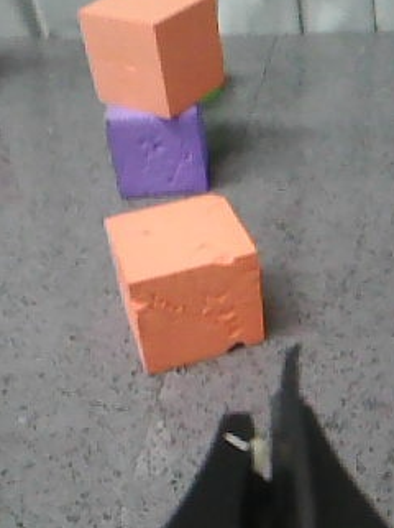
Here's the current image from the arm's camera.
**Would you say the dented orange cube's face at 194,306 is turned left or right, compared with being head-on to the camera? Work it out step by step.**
Normal (right, down, forward): x=0.27, y=0.56, z=-0.78
Result: Right

